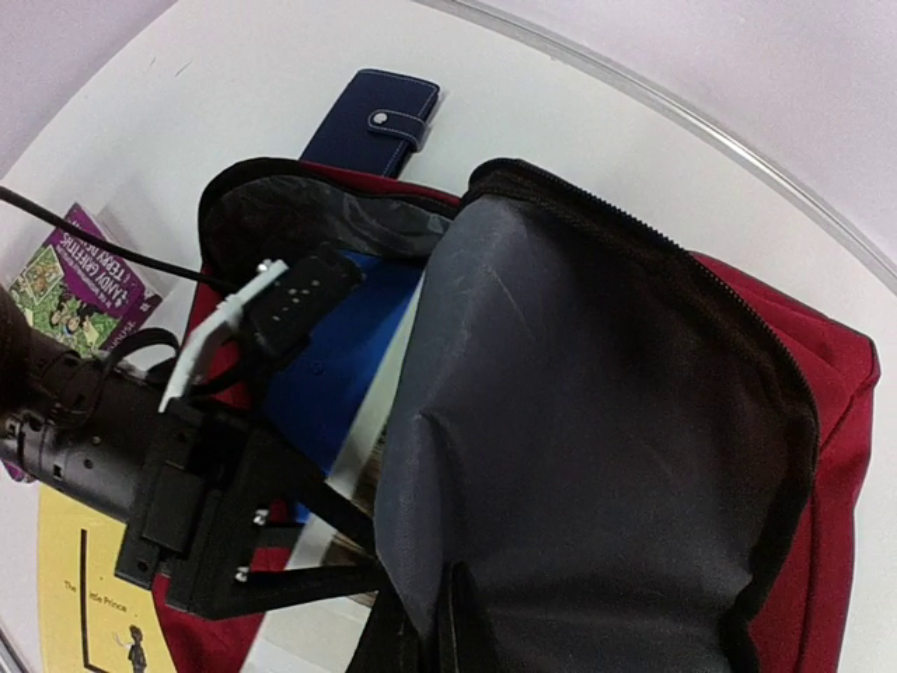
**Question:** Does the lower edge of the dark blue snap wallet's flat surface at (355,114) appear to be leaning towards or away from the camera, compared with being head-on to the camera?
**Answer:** towards the camera

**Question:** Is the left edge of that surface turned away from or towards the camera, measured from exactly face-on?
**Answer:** away from the camera

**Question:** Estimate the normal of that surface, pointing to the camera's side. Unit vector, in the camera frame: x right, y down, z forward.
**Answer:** (-0.08, -0.30, -0.95)

